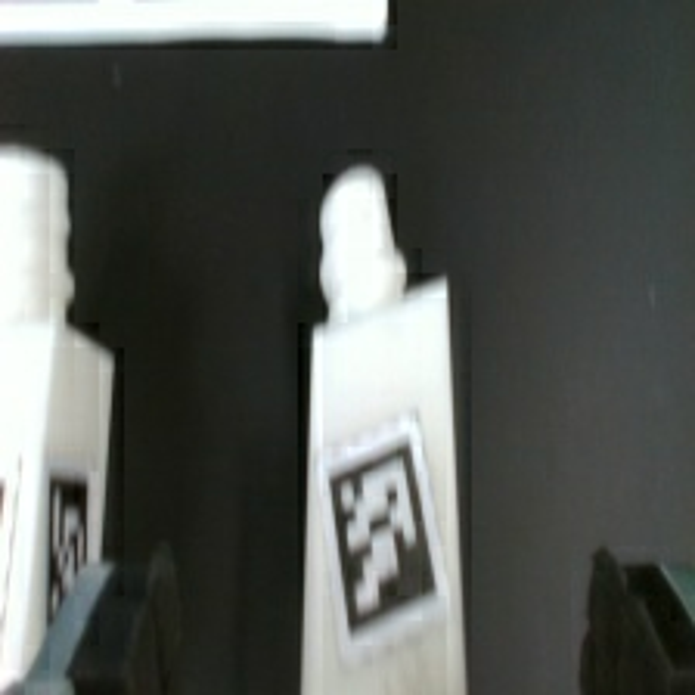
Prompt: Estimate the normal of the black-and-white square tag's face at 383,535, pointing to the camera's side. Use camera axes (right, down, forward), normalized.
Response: (0.01, -0.43, -0.90)

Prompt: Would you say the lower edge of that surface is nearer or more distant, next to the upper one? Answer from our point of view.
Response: Nearer.

